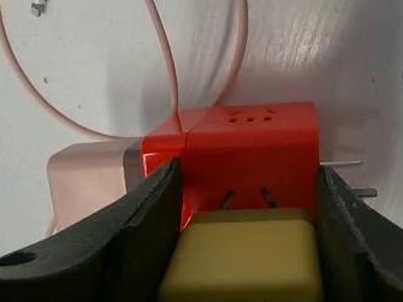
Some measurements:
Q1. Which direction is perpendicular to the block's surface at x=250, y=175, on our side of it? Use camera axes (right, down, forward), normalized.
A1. x=-0.18, y=0.18, z=-0.97

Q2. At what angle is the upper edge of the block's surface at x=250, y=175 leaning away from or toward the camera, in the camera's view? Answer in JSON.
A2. {"direction": "toward", "degrees": 13}

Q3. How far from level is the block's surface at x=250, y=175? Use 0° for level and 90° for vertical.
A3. 17°.

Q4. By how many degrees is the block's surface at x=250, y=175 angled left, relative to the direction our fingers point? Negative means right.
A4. 2

